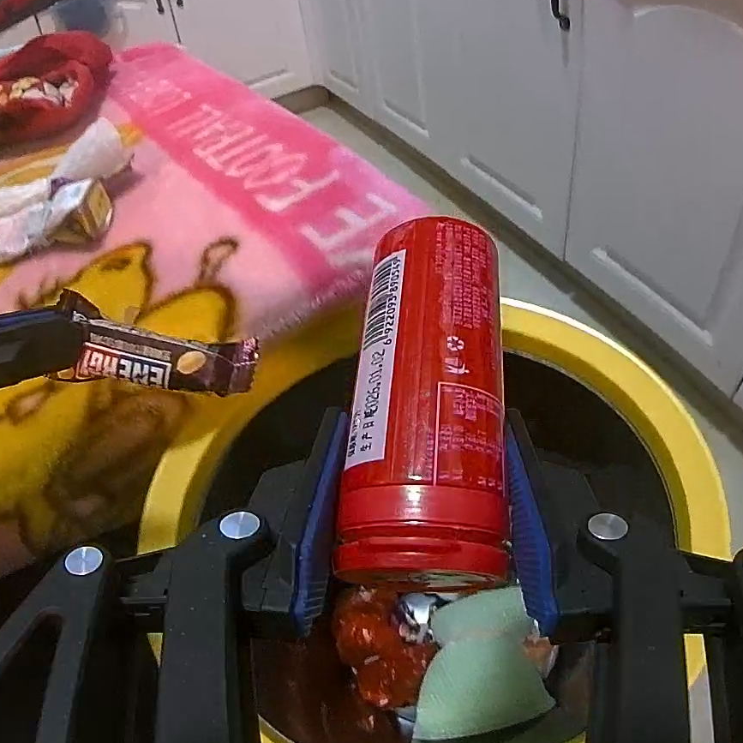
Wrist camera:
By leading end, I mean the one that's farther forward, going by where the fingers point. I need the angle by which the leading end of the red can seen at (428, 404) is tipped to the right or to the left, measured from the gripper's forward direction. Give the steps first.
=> Ends: upper (438, 216); lower (417, 590)
Axis, lower to upper (right, down, forward): (0.11, -0.85, 0.52)
Fingers: (0.09, -0.39, 0.92)
Result: 4° right
